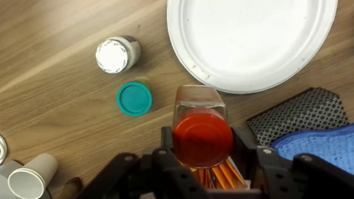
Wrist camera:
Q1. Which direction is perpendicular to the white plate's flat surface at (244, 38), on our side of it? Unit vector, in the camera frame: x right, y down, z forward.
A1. x=-0.01, y=0.30, z=-0.95

